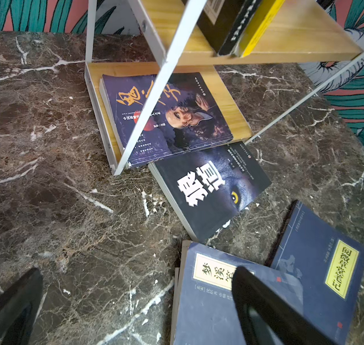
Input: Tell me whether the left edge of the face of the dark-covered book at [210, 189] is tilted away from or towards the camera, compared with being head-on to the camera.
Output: towards
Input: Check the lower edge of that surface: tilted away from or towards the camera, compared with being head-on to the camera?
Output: towards
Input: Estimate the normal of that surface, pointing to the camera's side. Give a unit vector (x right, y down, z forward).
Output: [0.48, -0.38, -0.79]
